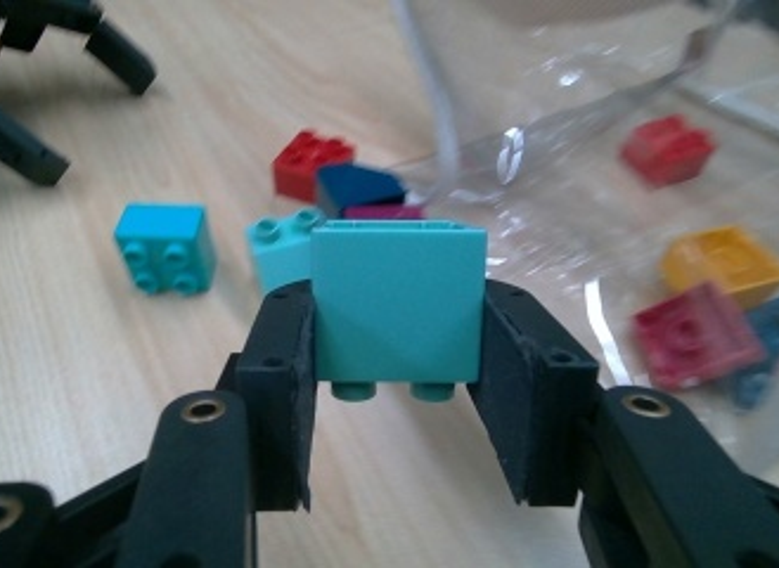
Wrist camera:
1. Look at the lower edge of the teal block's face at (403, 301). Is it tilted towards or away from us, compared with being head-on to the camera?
away
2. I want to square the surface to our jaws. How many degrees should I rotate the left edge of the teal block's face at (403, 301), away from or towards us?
turn it 2 deg towards us
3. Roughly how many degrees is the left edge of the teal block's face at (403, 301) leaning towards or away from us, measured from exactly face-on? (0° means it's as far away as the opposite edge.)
4 deg towards
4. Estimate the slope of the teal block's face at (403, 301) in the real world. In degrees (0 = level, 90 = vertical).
52 deg
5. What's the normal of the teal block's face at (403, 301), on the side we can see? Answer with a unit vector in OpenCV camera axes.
(0.04, 0.17, -0.98)
